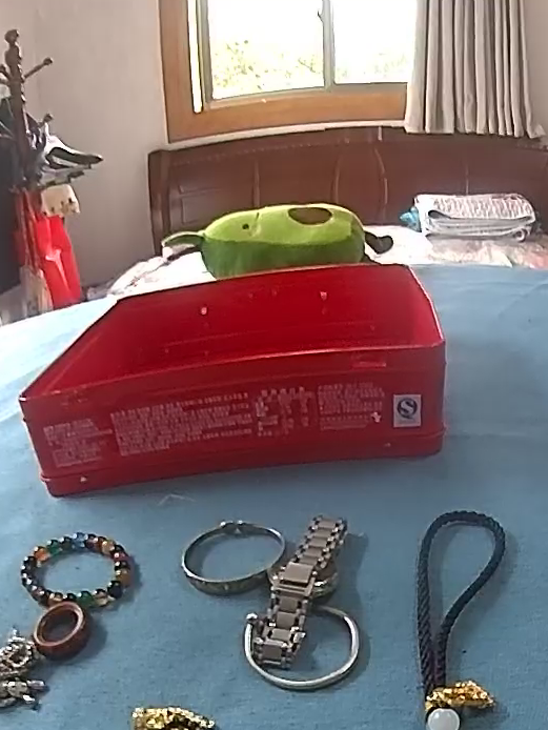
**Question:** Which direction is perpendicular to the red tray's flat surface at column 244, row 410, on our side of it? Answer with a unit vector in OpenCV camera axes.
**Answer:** [-0.08, 0.33, -0.94]

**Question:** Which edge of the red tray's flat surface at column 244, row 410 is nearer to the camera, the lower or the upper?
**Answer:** the upper edge

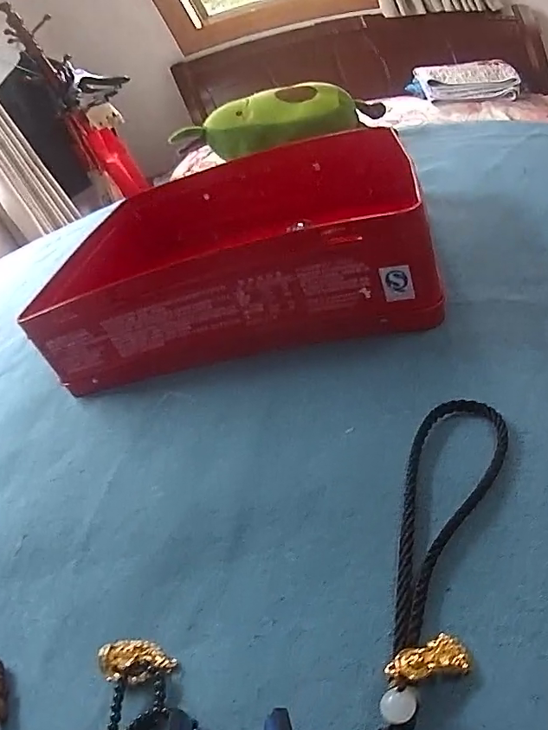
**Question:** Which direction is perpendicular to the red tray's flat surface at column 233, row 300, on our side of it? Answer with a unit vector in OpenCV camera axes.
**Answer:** [-0.13, 0.59, -0.80]

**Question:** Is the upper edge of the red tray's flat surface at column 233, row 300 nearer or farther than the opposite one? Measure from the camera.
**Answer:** nearer

